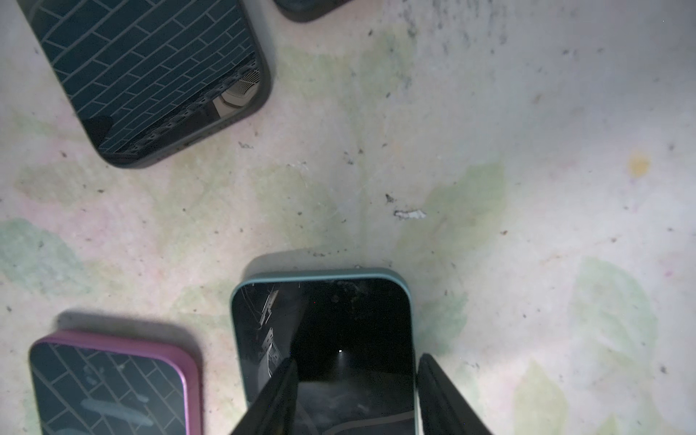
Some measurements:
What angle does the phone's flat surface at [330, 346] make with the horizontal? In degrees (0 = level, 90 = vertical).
0 deg.
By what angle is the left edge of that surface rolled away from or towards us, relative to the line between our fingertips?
Away by 3 deg.
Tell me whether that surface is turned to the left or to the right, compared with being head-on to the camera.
Left.
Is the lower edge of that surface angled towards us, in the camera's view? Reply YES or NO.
NO
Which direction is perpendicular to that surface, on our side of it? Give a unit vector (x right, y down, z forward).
[-0.08, 0.13, -0.99]
